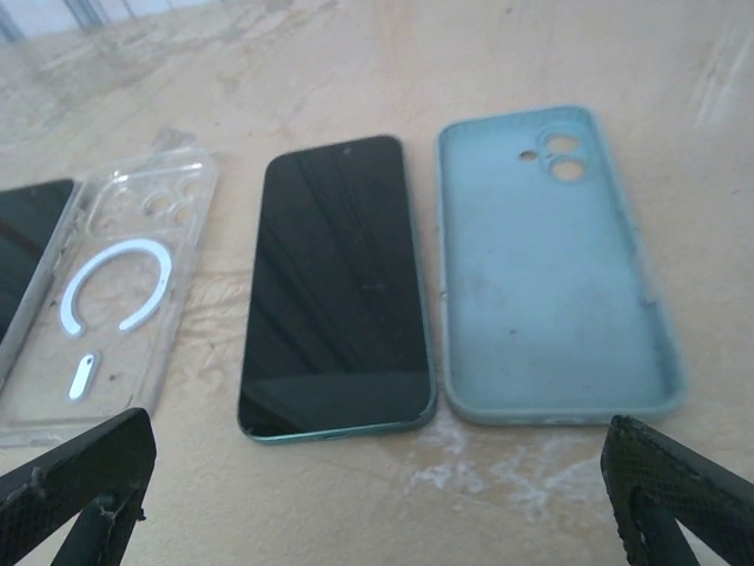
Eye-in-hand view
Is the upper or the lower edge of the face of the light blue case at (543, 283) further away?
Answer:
Upper
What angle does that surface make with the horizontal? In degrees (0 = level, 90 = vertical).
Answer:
0°
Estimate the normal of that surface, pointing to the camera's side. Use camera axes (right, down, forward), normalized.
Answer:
[-0.17, -0.57, -0.80]
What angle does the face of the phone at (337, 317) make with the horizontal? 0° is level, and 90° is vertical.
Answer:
4°
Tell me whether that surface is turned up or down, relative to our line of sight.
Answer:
Up
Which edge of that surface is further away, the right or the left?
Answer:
Left
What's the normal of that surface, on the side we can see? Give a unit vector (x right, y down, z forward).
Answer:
[-0.20, -0.52, -0.83]
